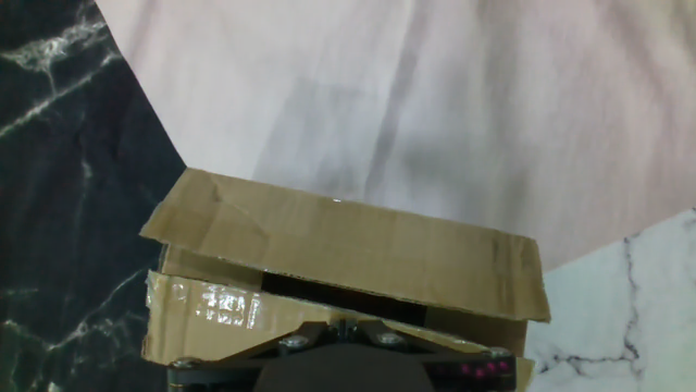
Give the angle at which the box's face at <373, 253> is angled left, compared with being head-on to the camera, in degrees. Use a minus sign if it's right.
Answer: -8
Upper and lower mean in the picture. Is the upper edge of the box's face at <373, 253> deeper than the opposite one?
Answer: yes
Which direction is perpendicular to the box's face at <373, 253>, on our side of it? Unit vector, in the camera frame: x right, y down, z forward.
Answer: [0.07, -0.63, -0.77]
